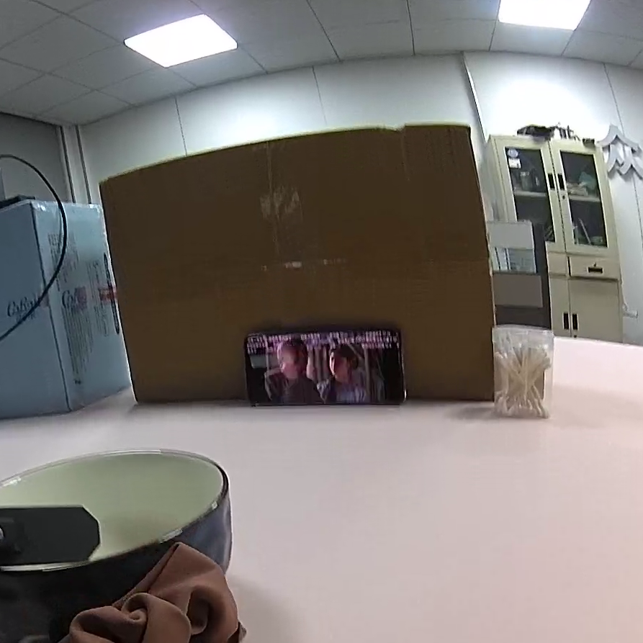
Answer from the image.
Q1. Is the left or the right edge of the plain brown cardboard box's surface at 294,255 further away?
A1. left

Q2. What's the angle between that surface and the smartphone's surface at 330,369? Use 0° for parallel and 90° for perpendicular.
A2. 12 degrees

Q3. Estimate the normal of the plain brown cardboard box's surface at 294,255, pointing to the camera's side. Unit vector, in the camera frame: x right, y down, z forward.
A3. (-0.18, 0.08, -0.98)

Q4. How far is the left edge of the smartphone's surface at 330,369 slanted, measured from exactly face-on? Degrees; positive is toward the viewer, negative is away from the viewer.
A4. -8

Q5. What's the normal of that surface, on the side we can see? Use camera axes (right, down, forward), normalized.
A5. (-0.15, -0.13, -0.98)

